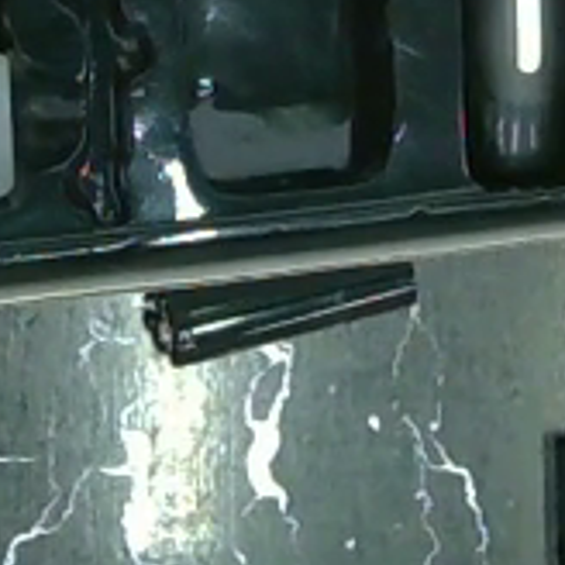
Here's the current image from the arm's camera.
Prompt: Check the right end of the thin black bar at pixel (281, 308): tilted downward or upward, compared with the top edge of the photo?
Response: Up.

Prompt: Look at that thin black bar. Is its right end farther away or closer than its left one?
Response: Farther away.

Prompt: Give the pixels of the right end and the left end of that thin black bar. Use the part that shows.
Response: (414, 280) and (145, 336)

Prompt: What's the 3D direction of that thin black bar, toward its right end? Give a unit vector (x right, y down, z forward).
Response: (0.94, -0.17, 0.29)

